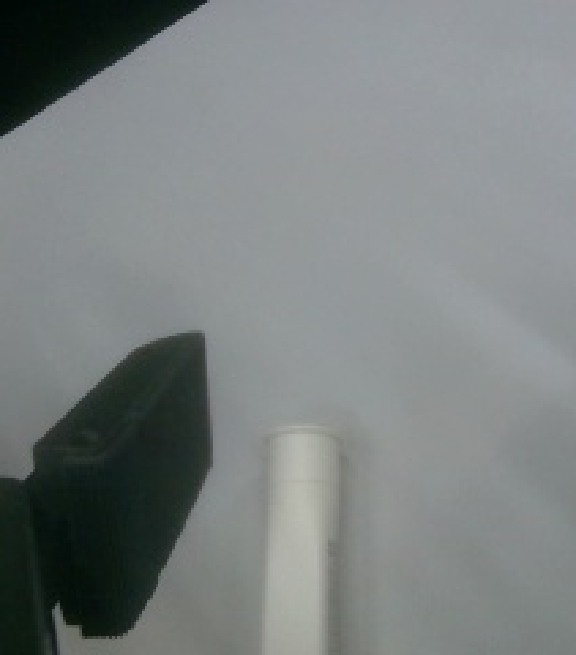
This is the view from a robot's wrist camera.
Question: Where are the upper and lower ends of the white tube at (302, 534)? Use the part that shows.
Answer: (303, 427) and (301, 654)

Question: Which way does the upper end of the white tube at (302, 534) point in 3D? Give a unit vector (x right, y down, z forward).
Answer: [0.03, -0.87, 0.49]

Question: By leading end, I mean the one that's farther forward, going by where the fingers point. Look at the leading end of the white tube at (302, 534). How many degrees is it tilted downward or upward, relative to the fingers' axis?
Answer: Up by 43°.

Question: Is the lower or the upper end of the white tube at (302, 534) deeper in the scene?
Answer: Upper.

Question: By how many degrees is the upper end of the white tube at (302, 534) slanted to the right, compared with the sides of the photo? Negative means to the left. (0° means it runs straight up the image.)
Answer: 1

